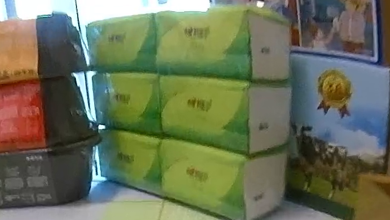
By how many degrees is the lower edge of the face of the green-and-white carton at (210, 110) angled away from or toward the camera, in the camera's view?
away by 7°
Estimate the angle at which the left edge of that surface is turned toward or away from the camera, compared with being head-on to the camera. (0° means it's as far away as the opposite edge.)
away by 38°
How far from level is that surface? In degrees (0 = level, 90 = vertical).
88°
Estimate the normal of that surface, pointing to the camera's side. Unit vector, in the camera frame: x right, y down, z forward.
x=-0.64, y=0.10, z=-0.76
